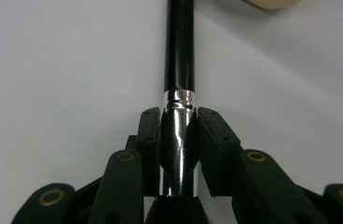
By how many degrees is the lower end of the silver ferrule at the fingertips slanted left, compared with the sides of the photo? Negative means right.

1

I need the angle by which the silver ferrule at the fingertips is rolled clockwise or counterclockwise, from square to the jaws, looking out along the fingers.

2 degrees clockwise

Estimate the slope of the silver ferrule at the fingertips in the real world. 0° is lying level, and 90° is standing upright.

1 degree

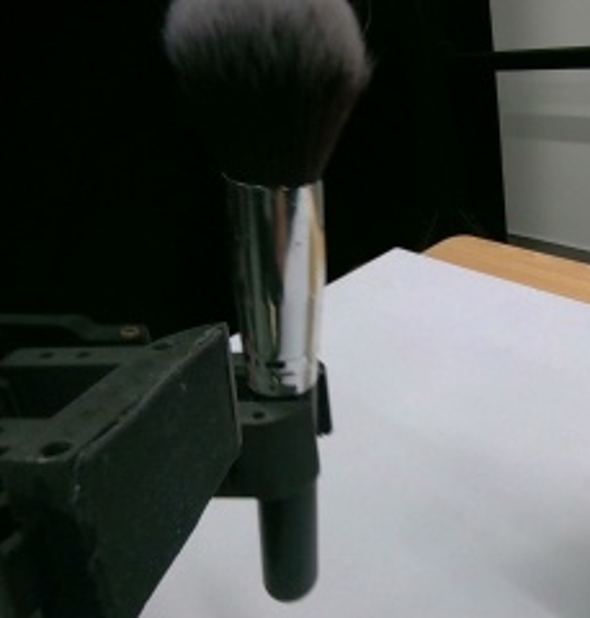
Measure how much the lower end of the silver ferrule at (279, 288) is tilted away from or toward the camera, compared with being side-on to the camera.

28 degrees away

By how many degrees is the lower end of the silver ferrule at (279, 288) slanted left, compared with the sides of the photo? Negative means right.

-2

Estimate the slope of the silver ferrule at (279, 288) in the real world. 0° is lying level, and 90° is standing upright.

75 degrees

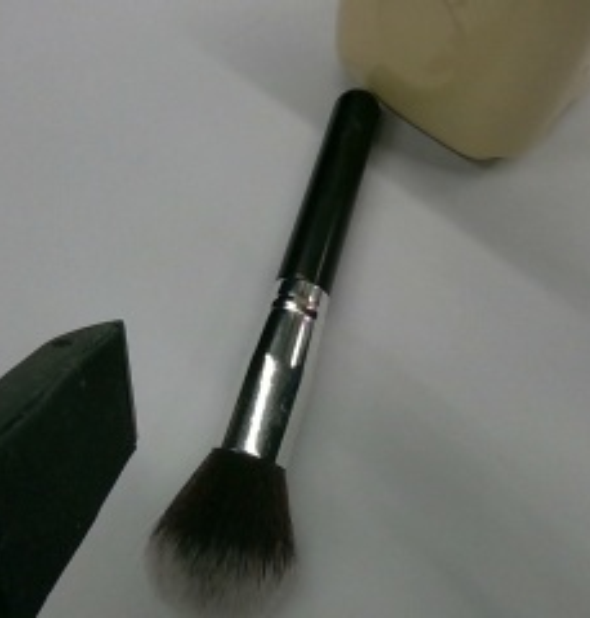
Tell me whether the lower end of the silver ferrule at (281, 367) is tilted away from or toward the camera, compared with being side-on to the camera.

toward

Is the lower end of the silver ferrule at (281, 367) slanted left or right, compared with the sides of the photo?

left

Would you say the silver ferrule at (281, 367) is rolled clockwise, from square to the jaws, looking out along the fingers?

yes

